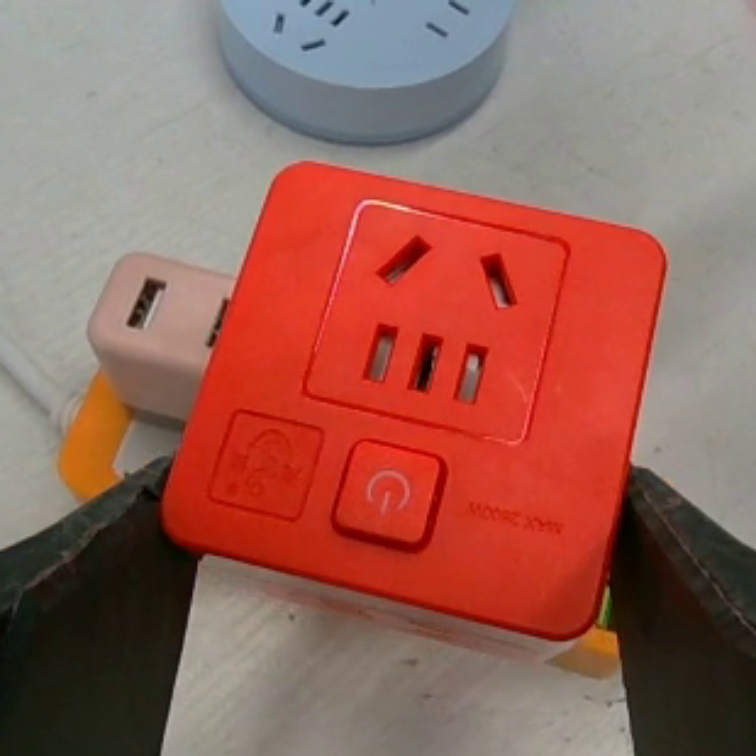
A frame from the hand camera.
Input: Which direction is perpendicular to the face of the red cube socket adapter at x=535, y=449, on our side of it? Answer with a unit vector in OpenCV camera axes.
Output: (-0.08, -0.31, -0.95)
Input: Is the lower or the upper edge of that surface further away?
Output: the upper edge
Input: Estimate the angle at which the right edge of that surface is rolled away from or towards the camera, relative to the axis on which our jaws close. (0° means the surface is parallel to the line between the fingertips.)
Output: towards the camera by 1°
